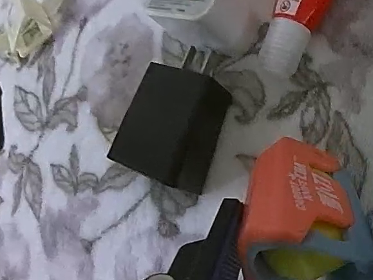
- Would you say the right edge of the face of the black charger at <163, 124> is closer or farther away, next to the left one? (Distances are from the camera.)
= Closer
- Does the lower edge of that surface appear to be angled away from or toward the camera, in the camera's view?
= Toward
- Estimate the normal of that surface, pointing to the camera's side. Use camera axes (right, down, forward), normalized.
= [-0.51, -0.29, -0.81]
